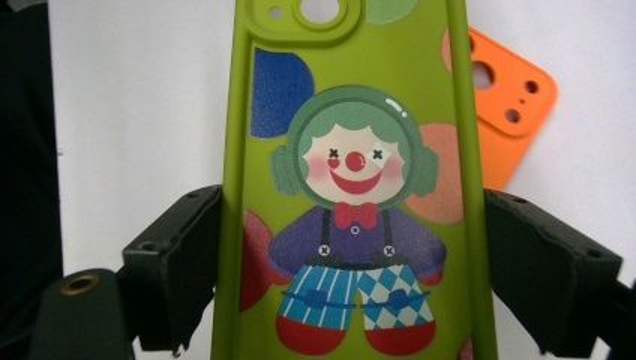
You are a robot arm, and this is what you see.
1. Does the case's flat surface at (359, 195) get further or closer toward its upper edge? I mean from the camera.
further
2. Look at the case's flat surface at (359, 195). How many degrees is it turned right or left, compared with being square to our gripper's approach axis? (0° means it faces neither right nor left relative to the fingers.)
1 degree left
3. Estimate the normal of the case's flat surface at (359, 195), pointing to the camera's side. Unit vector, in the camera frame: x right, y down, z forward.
[0.00, -0.21, -0.98]
